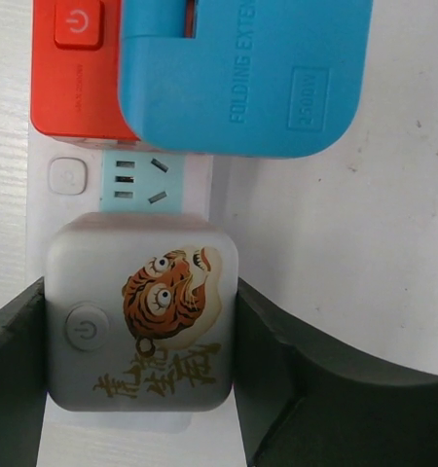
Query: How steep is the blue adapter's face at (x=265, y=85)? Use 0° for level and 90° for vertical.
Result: 4°
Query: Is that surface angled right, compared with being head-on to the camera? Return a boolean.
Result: true
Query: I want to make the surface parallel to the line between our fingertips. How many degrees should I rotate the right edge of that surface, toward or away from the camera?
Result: 0°
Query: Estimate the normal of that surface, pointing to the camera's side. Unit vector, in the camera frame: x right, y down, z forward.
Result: x=0.17, y=0.13, z=-0.98
